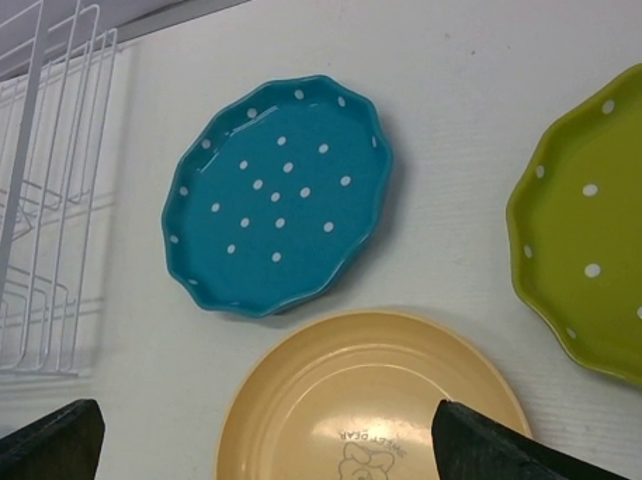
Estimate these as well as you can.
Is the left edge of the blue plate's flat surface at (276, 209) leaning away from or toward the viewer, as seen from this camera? away
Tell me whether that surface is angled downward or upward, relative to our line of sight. up
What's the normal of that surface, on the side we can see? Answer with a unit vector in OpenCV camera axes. [-0.42, -0.38, -0.82]
